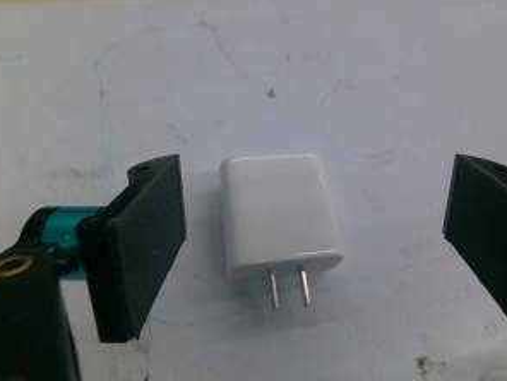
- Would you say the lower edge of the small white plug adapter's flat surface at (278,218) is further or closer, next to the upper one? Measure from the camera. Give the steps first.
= Normal (right, down, forward): x=0.07, y=-0.45, z=-0.89
Result: closer
